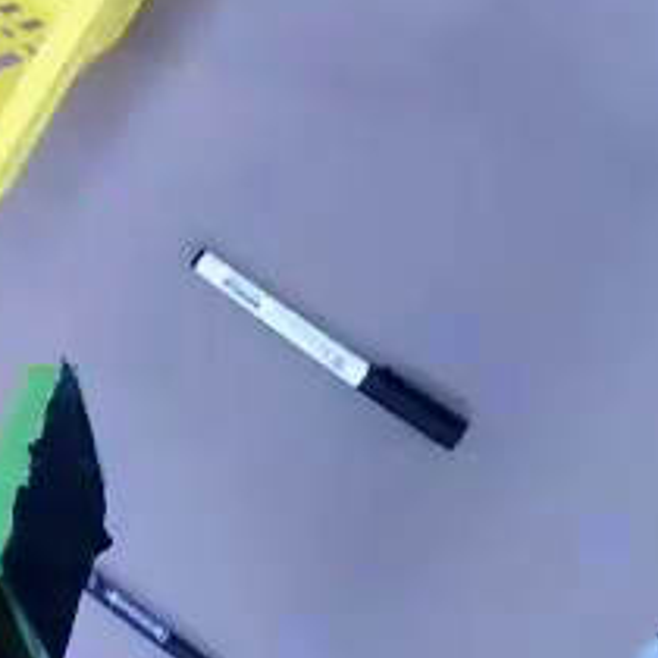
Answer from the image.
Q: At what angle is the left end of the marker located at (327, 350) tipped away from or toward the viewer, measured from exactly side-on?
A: Toward by 3 degrees
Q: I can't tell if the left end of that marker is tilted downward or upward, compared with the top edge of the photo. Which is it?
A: Up
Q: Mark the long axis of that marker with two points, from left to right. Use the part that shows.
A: (195, 258) and (460, 439)
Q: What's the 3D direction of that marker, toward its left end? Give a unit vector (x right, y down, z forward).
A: x=-0.82, y=-0.57, z=-0.04
